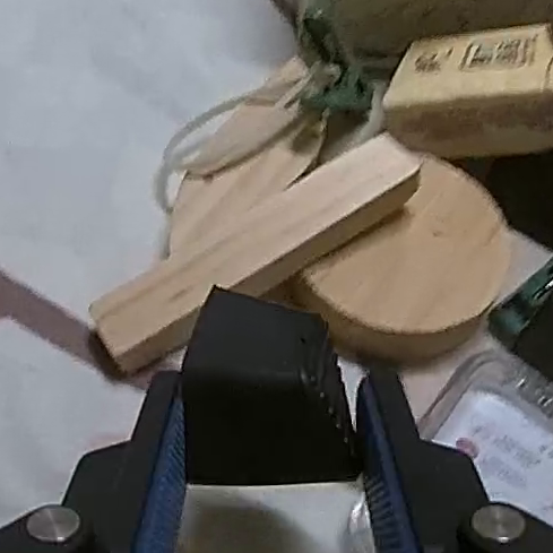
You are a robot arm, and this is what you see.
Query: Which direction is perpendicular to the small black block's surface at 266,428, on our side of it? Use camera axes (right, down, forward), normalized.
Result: x=-0.04, y=0.43, z=-0.90
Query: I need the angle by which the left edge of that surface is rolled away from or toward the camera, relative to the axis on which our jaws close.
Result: 4° away from the camera
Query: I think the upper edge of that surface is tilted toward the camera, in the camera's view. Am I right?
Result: yes
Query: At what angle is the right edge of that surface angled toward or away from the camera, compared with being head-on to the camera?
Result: 4° toward the camera
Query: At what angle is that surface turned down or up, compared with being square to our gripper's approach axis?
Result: 5° down
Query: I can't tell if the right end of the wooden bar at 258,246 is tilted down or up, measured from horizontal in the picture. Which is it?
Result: up
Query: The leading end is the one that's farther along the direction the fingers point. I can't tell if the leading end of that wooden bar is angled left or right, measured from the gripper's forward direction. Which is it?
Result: right
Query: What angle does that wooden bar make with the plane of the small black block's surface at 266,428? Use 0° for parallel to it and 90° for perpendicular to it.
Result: 27°
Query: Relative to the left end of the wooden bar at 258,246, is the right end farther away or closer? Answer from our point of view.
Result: farther away
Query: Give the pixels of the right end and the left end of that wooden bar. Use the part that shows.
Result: 417,150 and 98,340
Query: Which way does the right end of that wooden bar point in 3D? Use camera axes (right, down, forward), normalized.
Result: x=0.83, y=-0.51, z=0.23
